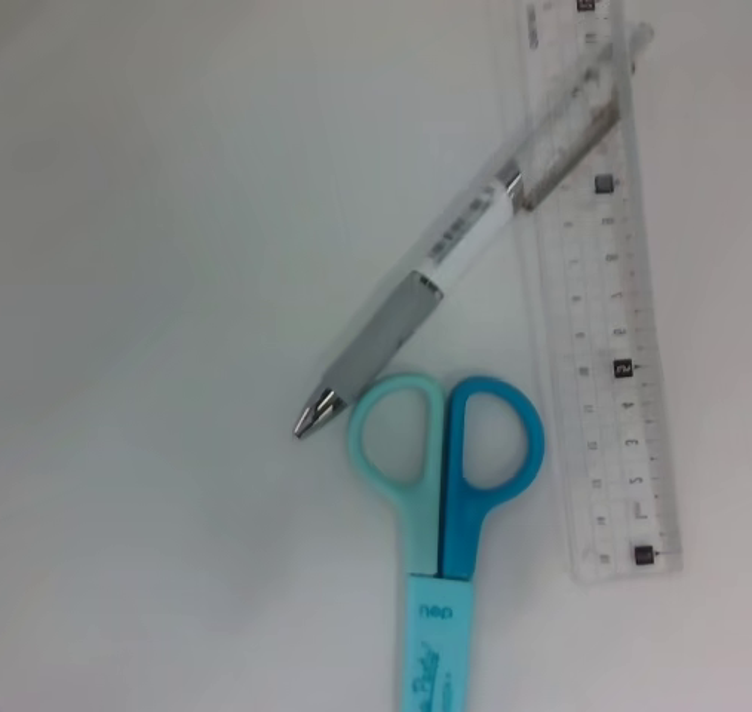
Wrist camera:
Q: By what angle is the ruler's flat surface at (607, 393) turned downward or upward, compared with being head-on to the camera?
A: upward by 4 deg
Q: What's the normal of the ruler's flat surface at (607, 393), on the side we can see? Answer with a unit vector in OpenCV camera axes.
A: x=0.04, y=-0.11, z=-0.99
